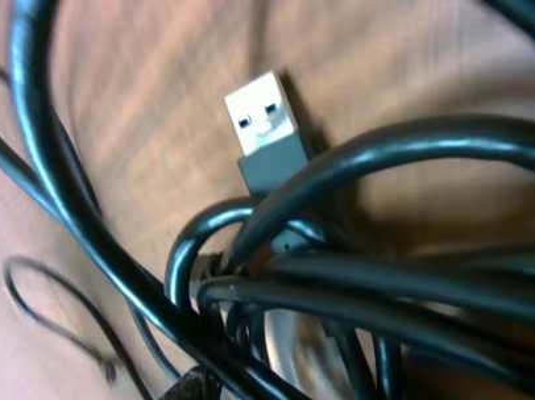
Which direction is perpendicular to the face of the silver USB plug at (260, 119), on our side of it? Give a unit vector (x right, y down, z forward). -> [-0.69, 0.32, -0.65]
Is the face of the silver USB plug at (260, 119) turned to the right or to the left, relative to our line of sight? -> to the left
